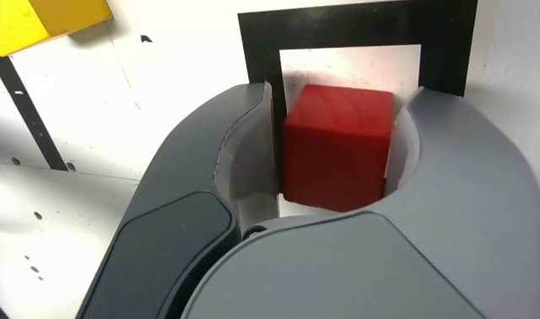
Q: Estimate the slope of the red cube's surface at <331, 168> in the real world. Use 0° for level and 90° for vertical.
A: 11 degrees
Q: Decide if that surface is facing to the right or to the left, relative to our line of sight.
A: left
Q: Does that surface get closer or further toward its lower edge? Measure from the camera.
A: further
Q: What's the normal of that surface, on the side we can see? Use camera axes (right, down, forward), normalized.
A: [-0.34, 0.41, -0.85]
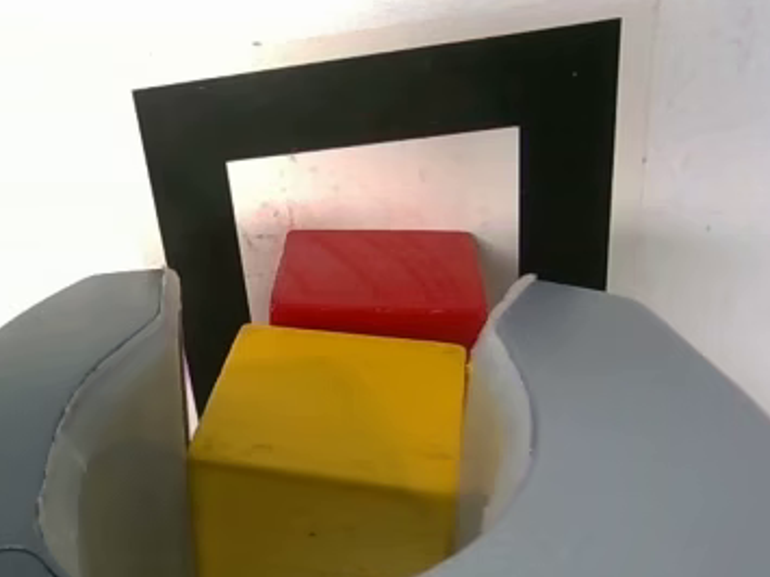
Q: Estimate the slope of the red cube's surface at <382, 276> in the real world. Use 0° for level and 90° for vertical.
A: 89 degrees
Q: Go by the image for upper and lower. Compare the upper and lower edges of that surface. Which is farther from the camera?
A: upper
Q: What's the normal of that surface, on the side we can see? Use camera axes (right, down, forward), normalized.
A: [0.04, -0.90, -0.44]
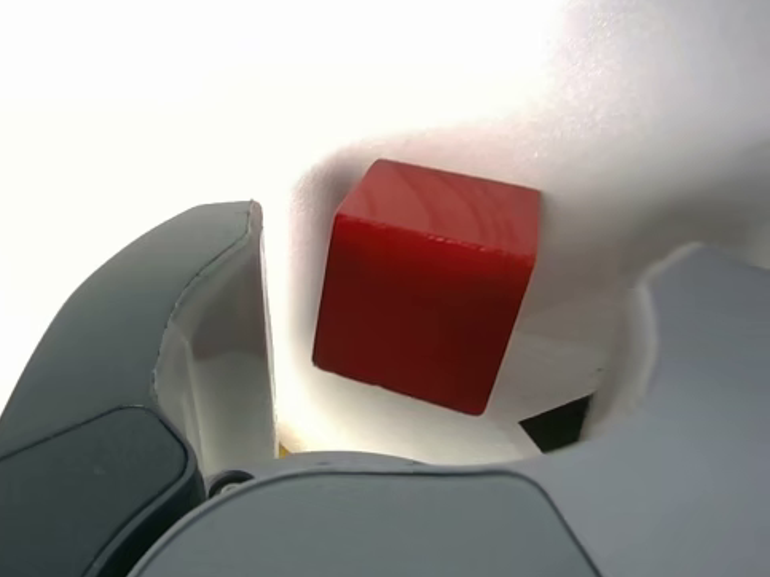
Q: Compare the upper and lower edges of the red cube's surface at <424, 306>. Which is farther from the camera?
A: lower
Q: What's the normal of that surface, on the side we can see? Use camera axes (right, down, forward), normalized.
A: [-0.21, 0.44, -0.87]
